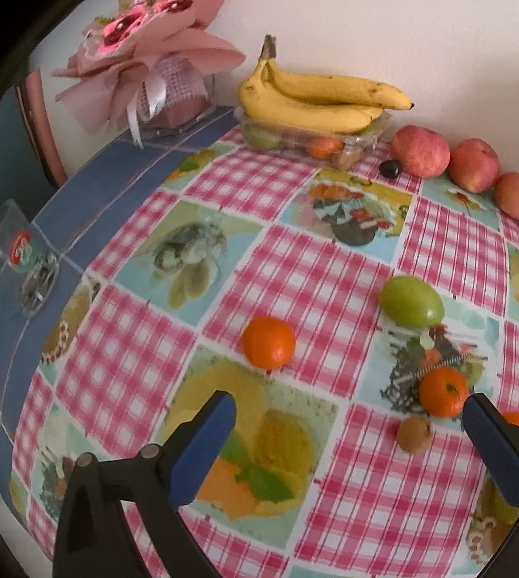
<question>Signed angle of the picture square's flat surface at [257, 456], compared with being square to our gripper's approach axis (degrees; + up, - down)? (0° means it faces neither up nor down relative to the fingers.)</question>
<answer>42</answer>
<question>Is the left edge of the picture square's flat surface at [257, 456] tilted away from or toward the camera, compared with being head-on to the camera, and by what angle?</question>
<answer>8° away from the camera</answer>
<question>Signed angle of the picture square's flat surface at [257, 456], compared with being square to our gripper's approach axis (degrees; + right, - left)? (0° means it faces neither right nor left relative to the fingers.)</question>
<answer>13</answer>
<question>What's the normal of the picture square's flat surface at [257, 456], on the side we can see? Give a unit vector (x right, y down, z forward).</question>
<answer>[-0.10, -0.52, -0.85]</answer>
